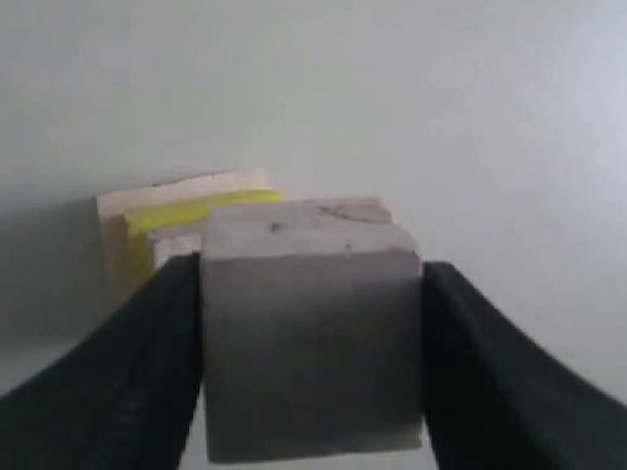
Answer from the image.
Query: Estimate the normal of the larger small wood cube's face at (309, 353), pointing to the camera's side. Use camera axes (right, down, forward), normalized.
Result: [0.06, 0.27, -0.96]
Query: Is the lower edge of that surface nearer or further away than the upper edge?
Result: further away
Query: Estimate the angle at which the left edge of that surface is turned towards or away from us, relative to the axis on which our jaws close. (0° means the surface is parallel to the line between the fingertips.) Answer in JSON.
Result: {"direction": "towards", "degrees": 3}
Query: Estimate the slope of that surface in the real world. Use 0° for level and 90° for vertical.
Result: 18 degrees
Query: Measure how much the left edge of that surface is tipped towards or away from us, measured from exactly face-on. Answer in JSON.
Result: {"direction": "towards", "degrees": 4}
